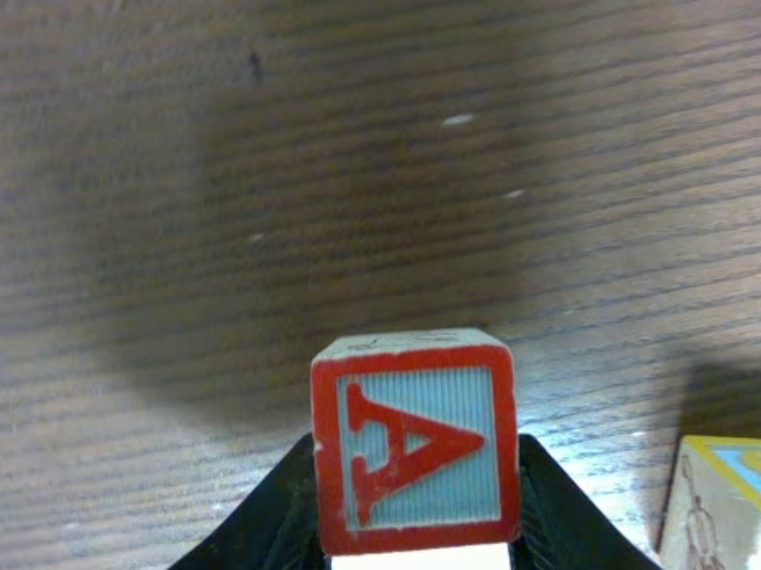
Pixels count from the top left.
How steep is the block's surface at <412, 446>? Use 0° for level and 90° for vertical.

17°.

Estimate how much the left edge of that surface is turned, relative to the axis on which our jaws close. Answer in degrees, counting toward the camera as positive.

6

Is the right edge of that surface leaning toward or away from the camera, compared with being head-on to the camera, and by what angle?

Away from the camera by 5°.

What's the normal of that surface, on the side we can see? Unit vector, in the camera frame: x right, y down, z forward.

(0.03, -0.09, -1.00)

